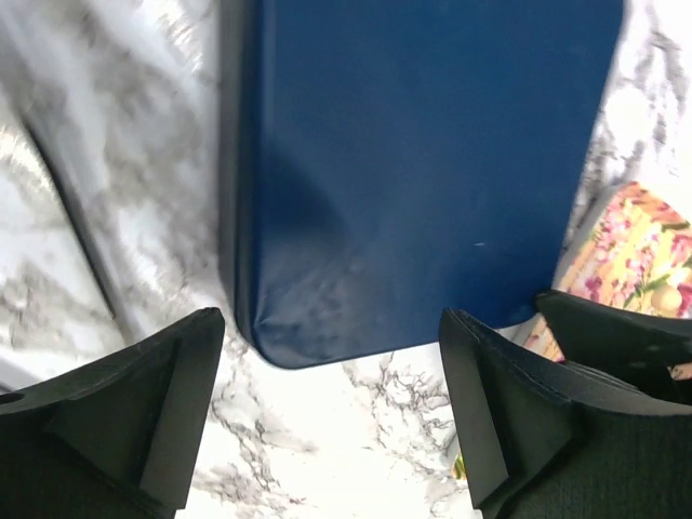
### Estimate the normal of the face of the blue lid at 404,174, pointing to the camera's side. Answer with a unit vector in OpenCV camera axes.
[0.43, 0.36, -0.83]

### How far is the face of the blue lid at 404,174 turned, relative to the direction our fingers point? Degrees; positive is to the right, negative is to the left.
28

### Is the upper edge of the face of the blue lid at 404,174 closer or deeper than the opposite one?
closer

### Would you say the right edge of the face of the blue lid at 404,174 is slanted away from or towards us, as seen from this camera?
away from us

